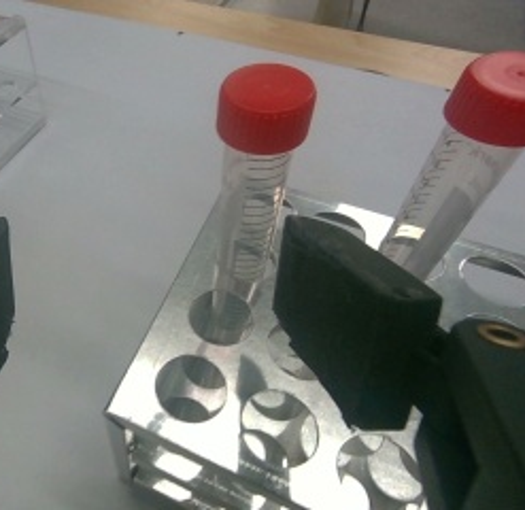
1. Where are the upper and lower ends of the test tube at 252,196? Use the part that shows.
272,65 and 233,318
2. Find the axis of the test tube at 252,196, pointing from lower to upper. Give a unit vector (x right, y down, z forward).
[0.12, -0.63, -0.76]
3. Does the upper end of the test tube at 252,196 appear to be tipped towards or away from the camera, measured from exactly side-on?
Towards the camera
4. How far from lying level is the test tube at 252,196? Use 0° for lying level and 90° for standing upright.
86 degrees
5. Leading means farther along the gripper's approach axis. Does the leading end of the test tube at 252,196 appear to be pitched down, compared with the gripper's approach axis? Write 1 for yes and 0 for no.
1
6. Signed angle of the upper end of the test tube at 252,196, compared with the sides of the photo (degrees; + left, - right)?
-9
